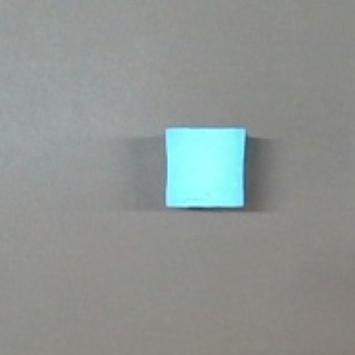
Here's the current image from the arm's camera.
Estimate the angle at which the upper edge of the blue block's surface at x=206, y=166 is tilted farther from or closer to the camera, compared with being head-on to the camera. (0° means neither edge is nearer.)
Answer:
4 degrees farther from the camera
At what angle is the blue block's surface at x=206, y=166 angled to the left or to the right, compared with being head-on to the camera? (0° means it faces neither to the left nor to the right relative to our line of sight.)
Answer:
0 degrees
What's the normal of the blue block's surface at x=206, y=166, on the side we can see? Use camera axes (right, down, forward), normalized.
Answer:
(-0.04, -0.06, -1.00)
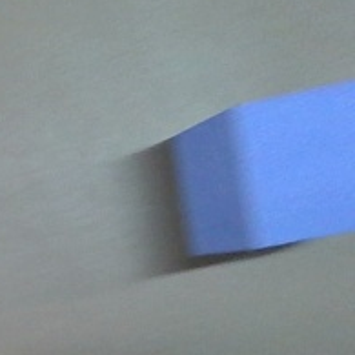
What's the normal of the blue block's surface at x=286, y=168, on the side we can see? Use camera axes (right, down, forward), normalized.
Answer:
(0.36, -0.11, -0.93)
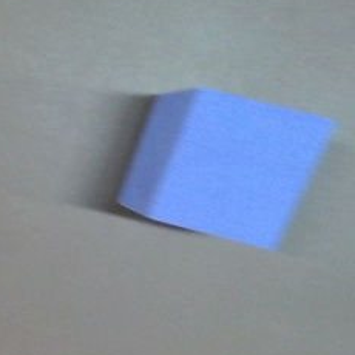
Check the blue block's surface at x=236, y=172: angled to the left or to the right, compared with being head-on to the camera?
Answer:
to the right
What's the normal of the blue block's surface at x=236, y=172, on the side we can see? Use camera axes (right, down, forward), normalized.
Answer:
(0.30, 0.11, -0.95)
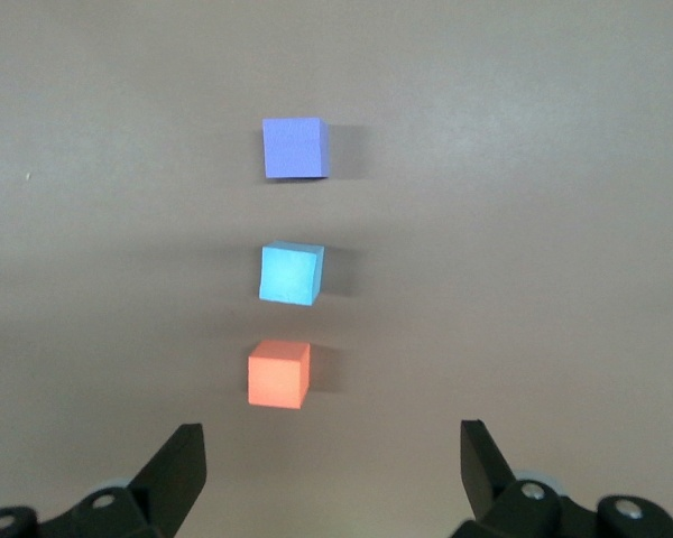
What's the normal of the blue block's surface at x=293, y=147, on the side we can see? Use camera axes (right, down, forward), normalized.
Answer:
(-0.13, 0.23, -0.96)
